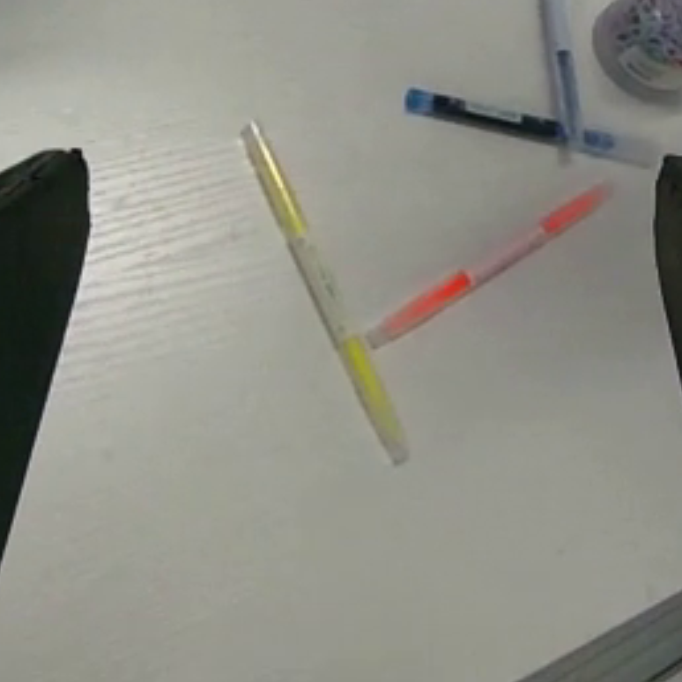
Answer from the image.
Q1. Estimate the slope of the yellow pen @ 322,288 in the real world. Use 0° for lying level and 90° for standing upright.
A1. 0 deg

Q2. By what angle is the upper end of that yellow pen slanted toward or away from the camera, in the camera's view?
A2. 2 deg away from the camera

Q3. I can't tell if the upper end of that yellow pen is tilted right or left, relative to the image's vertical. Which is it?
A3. left

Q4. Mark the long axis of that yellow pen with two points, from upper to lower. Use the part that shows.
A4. 245,124 and 403,460

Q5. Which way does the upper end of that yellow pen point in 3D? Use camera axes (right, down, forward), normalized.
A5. x=-0.44, y=-0.90, z=-0.01

